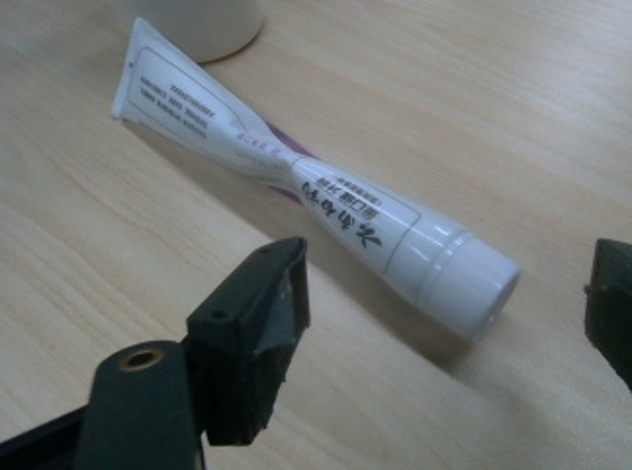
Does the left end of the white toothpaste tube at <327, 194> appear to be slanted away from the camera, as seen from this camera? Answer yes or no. yes
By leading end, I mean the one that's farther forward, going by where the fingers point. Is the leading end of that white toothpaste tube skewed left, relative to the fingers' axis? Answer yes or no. yes
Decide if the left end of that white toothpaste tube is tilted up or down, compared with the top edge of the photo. up
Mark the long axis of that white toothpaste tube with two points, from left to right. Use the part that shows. <112, 57> and <502, 306>
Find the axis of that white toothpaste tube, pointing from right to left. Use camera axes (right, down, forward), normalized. [-0.71, -0.50, 0.50]
